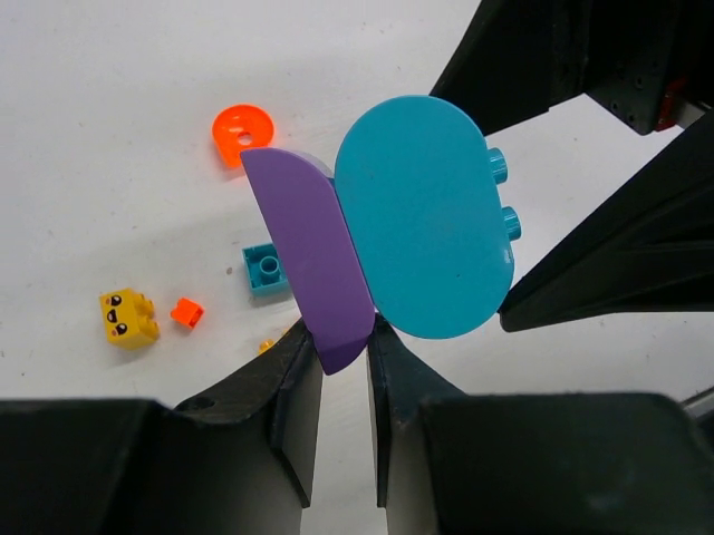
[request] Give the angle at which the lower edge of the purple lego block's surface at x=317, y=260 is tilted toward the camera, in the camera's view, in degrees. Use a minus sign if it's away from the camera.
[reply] -18
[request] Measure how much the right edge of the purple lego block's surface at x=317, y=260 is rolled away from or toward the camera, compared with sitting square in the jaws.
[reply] away by 1°
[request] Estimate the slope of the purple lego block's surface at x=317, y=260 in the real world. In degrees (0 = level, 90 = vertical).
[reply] 40°
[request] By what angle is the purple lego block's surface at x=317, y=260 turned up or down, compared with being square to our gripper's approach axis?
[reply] up by 31°
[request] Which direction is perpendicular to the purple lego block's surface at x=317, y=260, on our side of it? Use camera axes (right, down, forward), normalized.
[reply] (0.01, 0.33, -0.94)
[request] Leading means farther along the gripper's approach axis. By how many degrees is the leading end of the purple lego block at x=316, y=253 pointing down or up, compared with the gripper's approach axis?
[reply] up by 59°
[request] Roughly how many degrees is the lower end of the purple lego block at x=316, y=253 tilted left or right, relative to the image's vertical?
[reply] right by 20°
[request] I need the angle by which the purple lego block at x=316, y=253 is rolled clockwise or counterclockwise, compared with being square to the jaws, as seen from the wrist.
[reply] counterclockwise by 19°
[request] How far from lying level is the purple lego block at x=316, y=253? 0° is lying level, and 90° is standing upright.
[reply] 35°
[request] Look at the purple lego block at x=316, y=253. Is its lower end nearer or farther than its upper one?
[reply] farther
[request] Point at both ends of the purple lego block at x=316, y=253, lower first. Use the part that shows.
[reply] x=356, y=364 and x=276, y=139
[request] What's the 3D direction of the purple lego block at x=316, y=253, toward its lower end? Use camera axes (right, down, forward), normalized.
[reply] (0.30, 0.90, 0.32)
